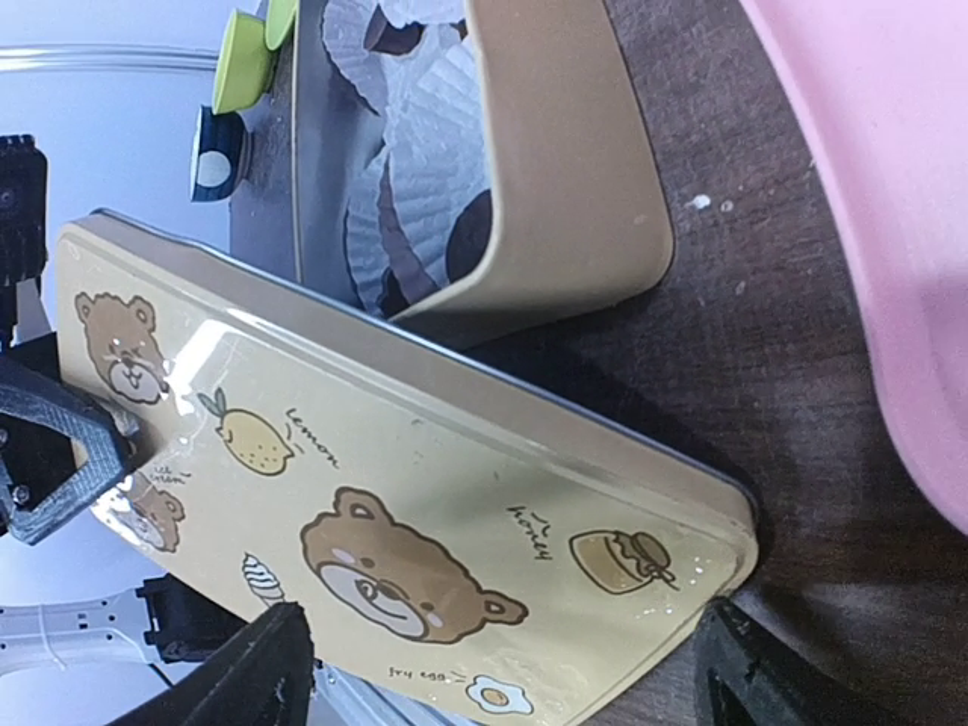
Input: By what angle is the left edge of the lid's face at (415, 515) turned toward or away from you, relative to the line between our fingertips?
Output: Away from me by 15°
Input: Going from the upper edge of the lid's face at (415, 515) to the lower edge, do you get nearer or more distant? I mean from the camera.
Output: More distant
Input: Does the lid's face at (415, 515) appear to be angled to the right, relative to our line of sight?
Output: No
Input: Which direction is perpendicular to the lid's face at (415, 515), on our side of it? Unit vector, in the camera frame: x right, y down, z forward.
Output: (-0.27, 0.39, -0.88)
